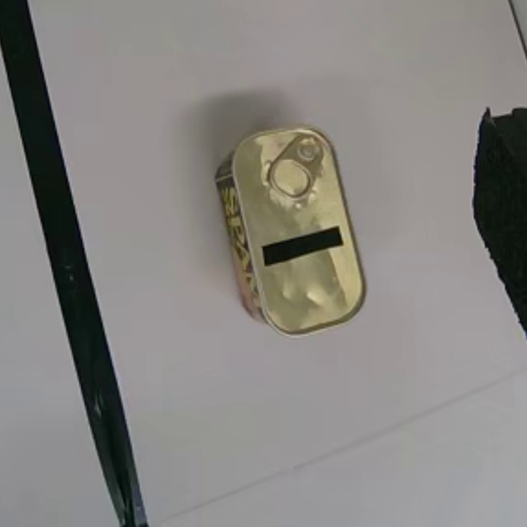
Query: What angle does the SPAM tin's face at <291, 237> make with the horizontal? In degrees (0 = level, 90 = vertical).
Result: 1 degree
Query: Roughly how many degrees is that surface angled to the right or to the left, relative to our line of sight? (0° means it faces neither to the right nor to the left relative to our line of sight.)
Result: 17 degrees right
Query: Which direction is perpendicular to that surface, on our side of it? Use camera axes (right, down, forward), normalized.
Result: [0.26, 0.01, -0.96]
